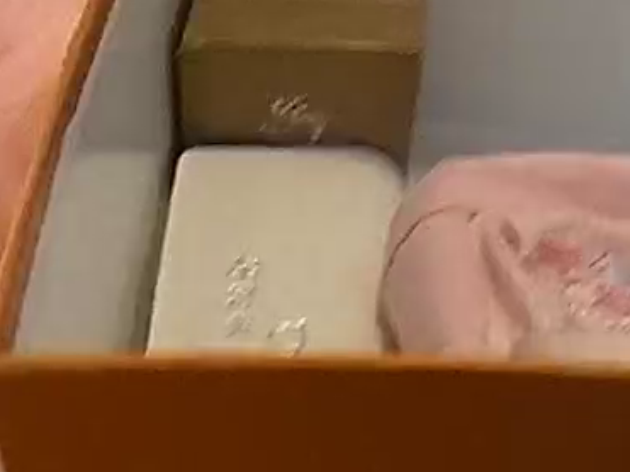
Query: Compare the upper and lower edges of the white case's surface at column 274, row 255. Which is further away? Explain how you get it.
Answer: Normal (right, down, forward): (0.05, -0.76, -0.65)
Result: upper
